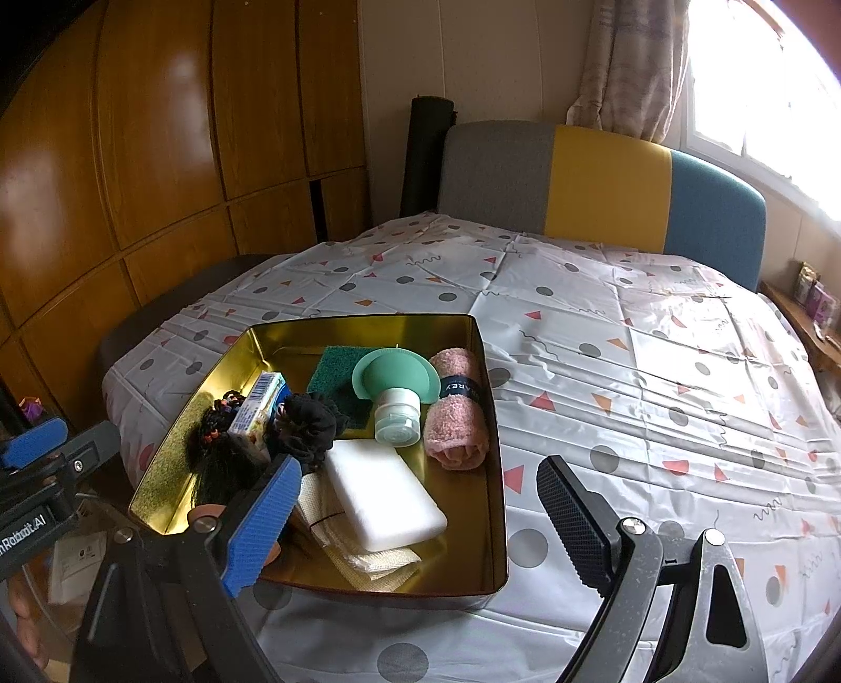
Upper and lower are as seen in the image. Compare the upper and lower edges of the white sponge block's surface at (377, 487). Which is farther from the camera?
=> upper
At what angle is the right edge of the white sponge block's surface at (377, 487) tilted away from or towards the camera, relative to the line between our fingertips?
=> away by 8°
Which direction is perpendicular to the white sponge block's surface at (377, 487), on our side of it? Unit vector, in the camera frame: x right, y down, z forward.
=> (0.14, -0.94, -0.32)
